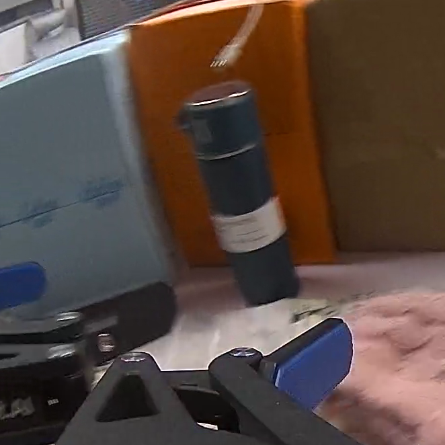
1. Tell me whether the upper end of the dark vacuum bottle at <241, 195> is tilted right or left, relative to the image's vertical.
Left.
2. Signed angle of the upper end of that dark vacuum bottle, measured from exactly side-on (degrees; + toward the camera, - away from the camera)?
27
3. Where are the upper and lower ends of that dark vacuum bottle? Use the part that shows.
<217, 84> and <274, 303>
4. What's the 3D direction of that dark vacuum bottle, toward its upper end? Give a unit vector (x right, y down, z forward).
(-0.27, -0.84, -0.46)
